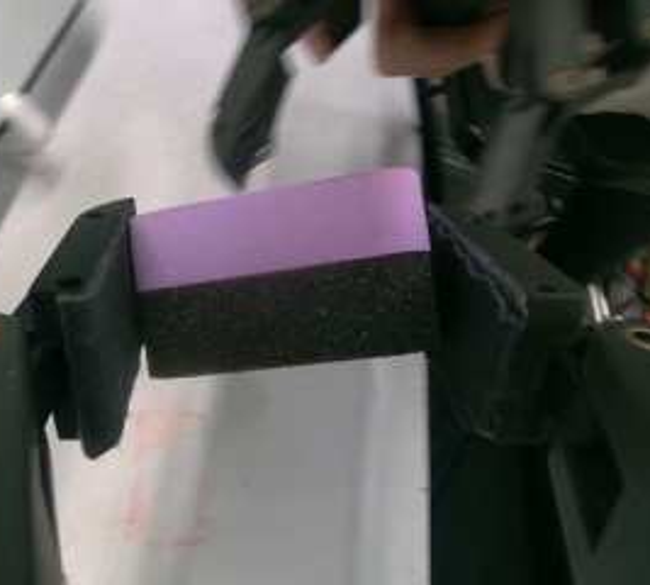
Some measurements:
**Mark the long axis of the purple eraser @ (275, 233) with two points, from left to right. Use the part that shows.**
(131, 255) and (424, 210)

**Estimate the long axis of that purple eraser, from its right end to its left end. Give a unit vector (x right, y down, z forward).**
x=-0.99, y=0.14, z=-0.01

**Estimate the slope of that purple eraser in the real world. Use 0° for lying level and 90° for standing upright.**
27°

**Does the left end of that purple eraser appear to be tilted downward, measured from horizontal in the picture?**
yes

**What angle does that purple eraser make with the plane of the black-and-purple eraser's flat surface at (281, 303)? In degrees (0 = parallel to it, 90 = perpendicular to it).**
0°

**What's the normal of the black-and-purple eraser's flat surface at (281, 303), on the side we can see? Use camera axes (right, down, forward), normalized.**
x=0.04, y=0.27, z=-0.96

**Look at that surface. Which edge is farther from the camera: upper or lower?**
lower

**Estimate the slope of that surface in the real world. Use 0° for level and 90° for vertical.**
51°

